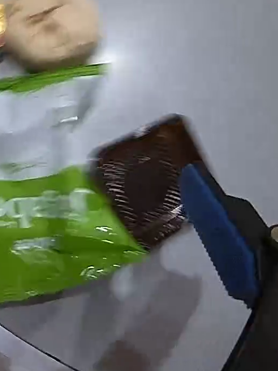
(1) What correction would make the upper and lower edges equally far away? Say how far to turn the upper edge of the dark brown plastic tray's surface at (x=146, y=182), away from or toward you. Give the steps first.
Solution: Normal (right, down, forward): (0.29, -0.06, -0.95)
Result: turn it toward me by 4°
